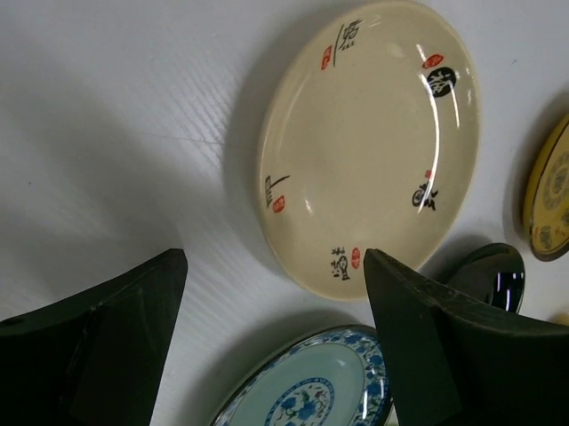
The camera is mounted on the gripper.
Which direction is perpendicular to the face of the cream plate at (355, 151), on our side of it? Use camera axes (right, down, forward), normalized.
[0.49, 0.28, -0.82]
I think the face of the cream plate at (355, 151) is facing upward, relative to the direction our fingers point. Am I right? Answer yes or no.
Yes.
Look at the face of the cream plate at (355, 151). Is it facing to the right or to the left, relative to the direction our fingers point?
Right.
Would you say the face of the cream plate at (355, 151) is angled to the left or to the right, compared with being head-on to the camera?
Right.
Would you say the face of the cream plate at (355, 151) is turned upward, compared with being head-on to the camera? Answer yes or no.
No.
